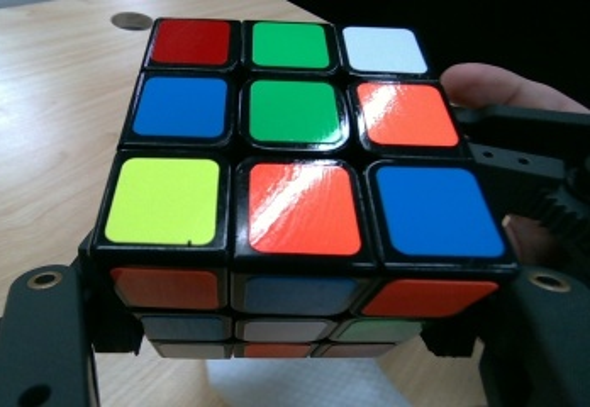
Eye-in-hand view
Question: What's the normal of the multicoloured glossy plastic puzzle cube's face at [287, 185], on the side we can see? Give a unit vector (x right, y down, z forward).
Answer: (0.18, -0.50, -0.85)

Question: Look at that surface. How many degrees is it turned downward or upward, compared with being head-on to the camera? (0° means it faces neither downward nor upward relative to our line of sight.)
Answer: upward by 33 deg

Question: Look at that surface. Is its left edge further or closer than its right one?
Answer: closer

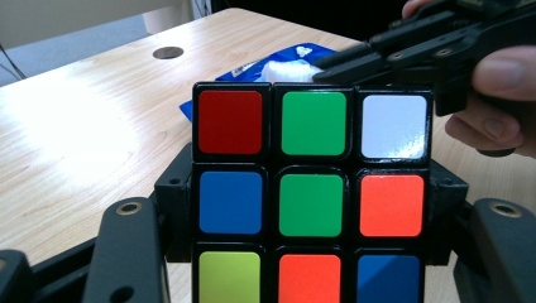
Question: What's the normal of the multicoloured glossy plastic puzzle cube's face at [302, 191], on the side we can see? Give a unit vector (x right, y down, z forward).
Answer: (-0.04, 0.02, -1.00)

